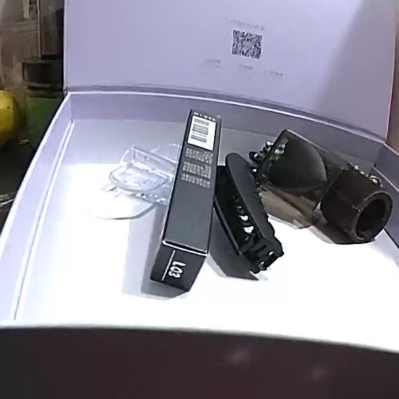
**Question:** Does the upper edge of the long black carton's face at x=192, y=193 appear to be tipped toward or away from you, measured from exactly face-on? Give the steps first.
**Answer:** Normal (right, down, forward): x=0.27, y=-0.73, z=-0.63
Result: Away from me

